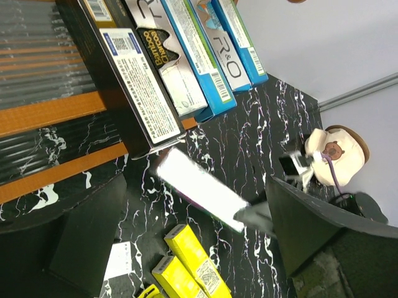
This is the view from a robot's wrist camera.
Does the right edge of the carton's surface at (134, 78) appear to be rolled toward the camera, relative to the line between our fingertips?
no
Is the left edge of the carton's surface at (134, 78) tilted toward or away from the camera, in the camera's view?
toward
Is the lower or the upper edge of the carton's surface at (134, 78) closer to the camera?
lower
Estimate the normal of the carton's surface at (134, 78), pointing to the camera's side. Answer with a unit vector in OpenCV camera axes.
(0.60, -0.26, -0.76)
